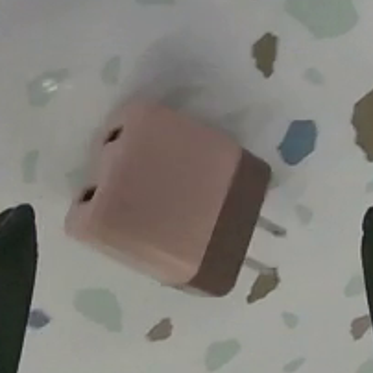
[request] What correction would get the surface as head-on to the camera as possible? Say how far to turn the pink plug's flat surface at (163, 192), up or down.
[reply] turn it up by 5°
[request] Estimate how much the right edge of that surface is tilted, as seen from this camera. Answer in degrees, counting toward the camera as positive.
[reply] -1
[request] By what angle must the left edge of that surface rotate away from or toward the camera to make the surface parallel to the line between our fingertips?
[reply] turn it away from the camera by 5°
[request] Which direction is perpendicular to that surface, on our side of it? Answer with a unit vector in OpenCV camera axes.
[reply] x=0.05, y=0.07, z=-1.00
